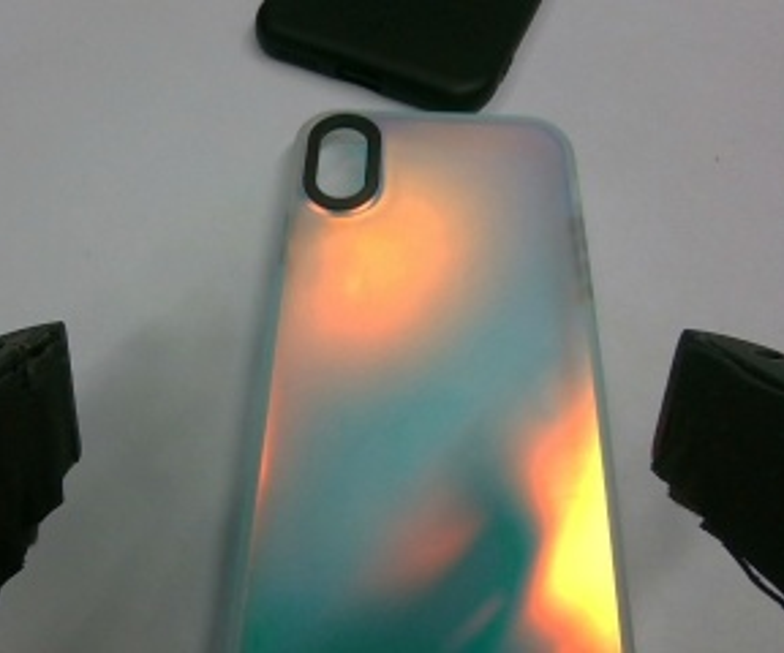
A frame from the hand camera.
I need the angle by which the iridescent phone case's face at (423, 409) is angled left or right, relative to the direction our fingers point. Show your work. Normal (right, down, forward): x=0.10, y=-0.41, z=-0.91
Fingers: x=-0.13, y=-0.32, z=0.94
Result: Left by 2°
